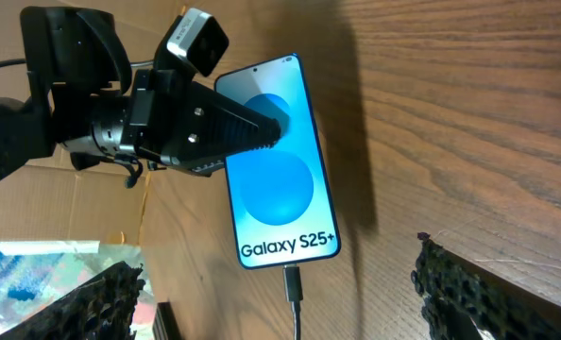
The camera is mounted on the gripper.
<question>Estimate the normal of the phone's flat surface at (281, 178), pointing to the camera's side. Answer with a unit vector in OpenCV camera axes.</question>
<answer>x=-0.26, y=-0.13, z=-0.96</answer>
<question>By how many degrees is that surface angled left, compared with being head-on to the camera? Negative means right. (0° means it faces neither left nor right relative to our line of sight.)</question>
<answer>15</answer>
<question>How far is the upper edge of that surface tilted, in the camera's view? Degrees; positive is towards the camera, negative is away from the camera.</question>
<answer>-6</answer>
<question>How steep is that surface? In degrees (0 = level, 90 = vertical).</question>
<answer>40°</answer>
